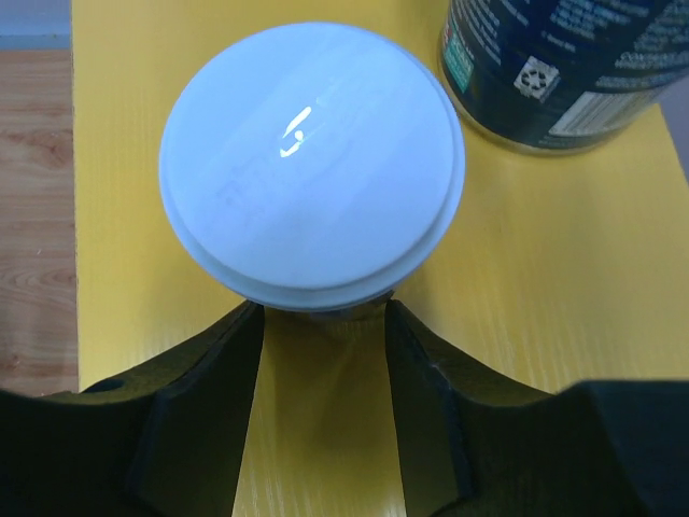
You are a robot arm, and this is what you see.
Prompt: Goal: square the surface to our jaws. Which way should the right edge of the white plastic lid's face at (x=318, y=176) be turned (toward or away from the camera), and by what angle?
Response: turn it away from the camera by 2 degrees

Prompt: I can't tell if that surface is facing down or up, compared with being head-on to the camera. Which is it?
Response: up

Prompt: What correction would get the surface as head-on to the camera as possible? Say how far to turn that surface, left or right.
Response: turn it right by 5 degrees

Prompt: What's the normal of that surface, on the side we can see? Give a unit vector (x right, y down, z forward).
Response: [-0.03, -0.24, -0.97]

